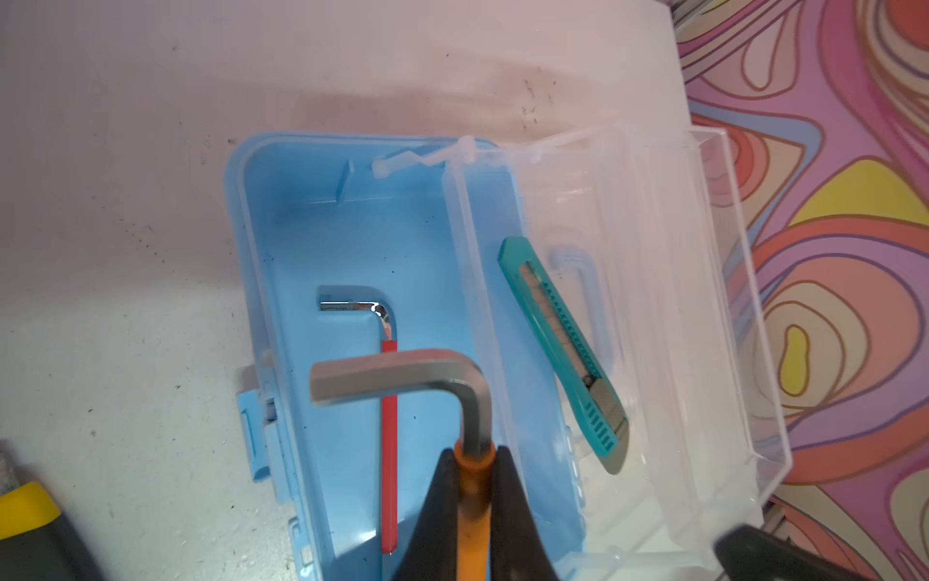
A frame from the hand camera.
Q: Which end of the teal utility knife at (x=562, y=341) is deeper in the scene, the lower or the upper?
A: the lower end
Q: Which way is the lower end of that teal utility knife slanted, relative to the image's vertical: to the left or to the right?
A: to the right
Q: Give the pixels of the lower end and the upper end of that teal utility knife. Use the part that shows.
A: (x=628, y=468) and (x=508, y=237)
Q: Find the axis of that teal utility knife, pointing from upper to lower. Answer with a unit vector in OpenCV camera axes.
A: [0.50, 0.85, 0.16]
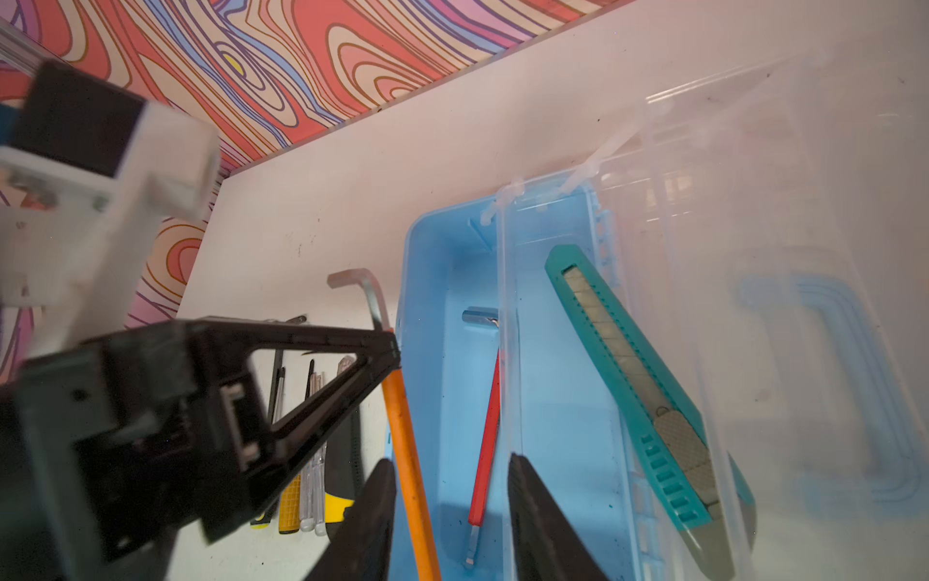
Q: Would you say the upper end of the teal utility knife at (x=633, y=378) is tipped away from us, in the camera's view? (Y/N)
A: Y
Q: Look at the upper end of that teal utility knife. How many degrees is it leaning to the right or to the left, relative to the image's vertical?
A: to the left by 28°
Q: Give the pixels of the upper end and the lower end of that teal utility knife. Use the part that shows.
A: (x=560, y=243) and (x=740, y=578)
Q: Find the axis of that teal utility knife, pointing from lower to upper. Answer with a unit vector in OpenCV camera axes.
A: [-0.28, -0.82, 0.50]
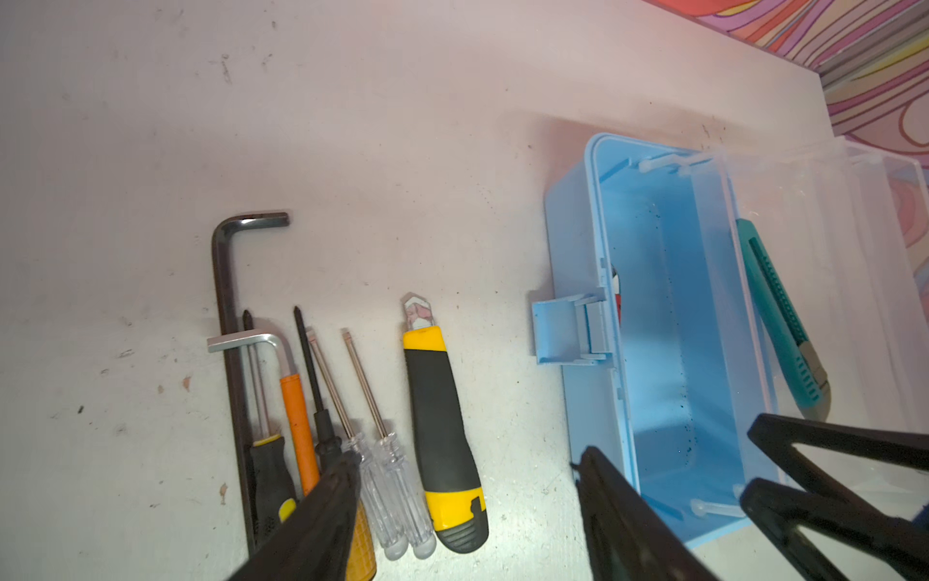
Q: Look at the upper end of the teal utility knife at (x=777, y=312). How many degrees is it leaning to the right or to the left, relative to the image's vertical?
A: to the left by 23°
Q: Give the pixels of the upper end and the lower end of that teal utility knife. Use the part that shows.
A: (x=738, y=218) and (x=822, y=420)
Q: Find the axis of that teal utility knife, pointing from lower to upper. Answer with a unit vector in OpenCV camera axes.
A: [-0.36, -0.93, 0.05]
